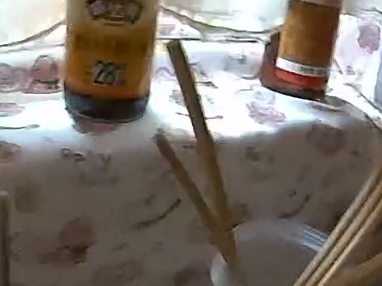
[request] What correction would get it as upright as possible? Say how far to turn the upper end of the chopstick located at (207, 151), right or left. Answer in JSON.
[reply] {"turn": "right", "degrees": 23}
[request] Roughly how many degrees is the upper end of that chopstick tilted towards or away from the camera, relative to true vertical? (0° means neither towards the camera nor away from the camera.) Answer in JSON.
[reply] {"direction": "towards", "degrees": 9}
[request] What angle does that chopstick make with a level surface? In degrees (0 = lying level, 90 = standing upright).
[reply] 66°
